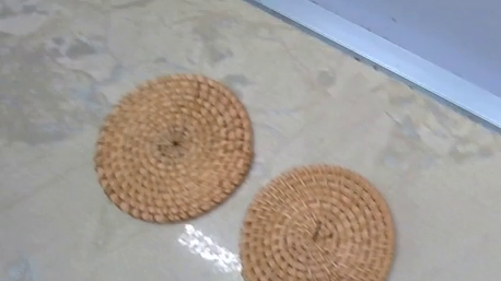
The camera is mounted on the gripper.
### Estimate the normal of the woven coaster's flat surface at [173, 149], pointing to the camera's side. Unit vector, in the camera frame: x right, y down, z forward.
x=-0.26, y=-0.46, z=-0.85

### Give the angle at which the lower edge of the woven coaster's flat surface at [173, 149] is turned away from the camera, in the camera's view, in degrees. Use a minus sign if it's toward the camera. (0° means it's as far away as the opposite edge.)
-28

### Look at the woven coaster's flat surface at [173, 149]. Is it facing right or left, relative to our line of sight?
Left

